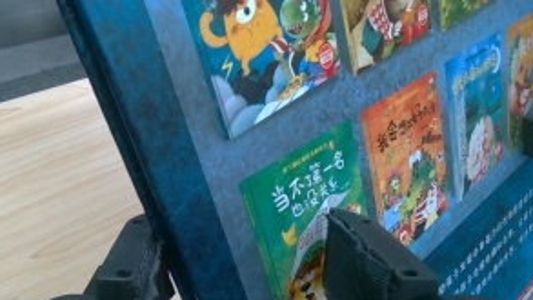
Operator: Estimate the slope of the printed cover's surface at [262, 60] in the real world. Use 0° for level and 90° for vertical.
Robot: 50°
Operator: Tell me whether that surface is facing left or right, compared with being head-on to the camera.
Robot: Right
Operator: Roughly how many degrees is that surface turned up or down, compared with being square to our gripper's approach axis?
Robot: Up by 8°
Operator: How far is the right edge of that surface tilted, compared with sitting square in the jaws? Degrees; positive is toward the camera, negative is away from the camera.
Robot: -30
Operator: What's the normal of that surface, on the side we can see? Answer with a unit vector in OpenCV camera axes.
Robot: [0.63, 0.00, -0.78]
